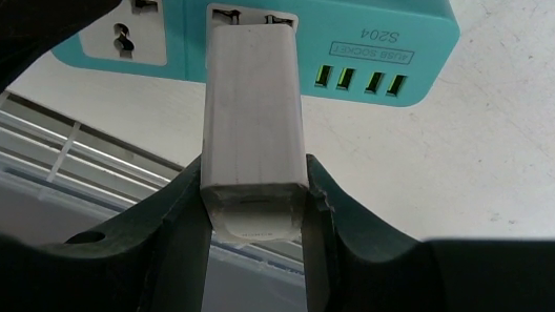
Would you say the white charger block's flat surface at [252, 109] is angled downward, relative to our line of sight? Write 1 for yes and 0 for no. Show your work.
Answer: Normal (right, down, forward): (-0.03, -0.46, -0.89)
Result: 0
